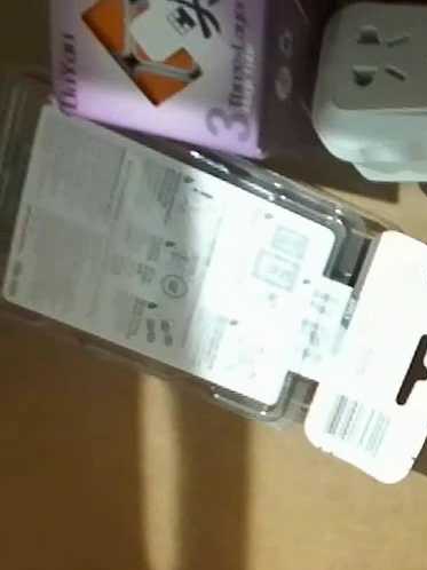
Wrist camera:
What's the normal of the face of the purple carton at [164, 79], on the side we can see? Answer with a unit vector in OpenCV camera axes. [-0.42, 0.24, -0.87]
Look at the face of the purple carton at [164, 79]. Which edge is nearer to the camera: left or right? Right
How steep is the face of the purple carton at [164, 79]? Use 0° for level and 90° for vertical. 5°
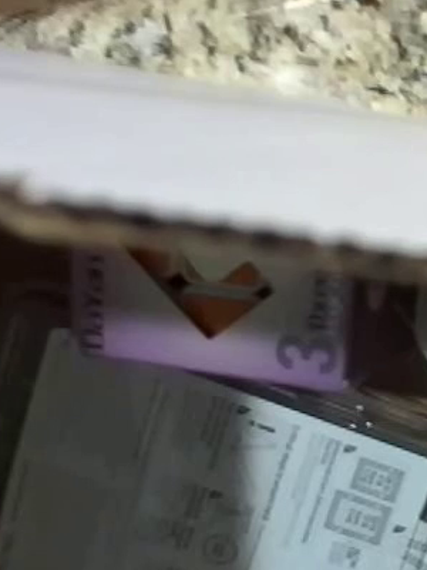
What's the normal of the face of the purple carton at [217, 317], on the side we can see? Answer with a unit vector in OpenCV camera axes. [-0.42, 0.17, -0.89]
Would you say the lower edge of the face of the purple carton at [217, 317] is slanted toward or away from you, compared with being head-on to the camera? Away
